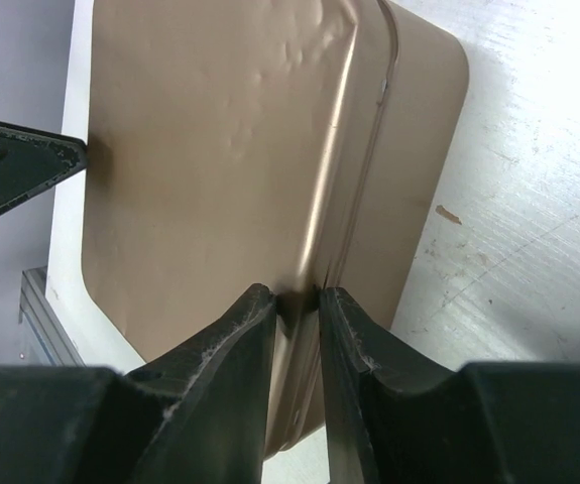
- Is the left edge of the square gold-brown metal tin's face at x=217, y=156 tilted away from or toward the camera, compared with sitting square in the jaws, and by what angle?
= 43° away
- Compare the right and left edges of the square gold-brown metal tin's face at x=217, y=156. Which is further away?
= left
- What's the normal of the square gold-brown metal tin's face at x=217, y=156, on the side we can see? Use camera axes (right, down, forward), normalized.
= (-0.70, 0.09, -0.71)
